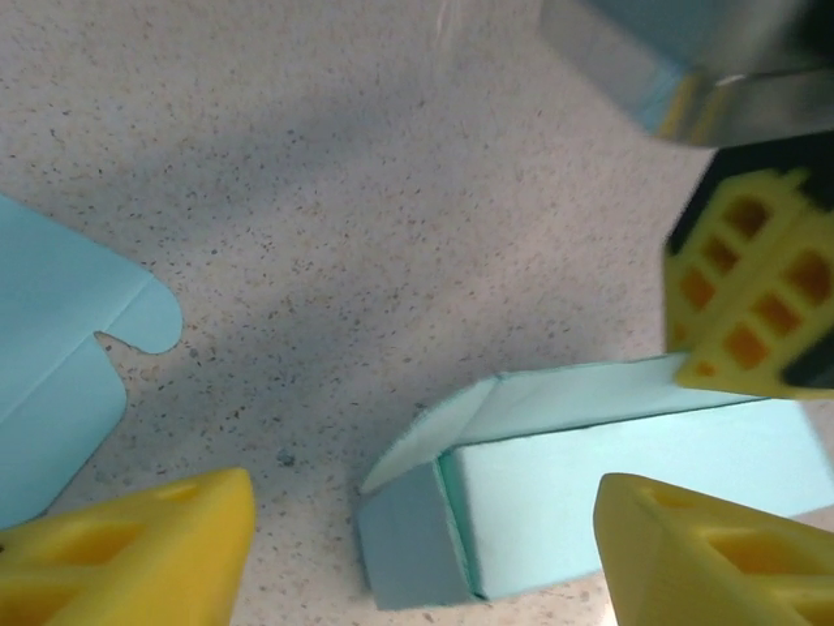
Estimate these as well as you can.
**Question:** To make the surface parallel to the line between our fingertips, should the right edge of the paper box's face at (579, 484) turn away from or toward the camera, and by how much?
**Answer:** turn it 20° toward the camera

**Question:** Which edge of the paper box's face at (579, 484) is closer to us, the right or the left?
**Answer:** the left edge

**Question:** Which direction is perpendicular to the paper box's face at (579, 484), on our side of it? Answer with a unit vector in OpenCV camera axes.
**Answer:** [0.32, -0.38, -0.87]

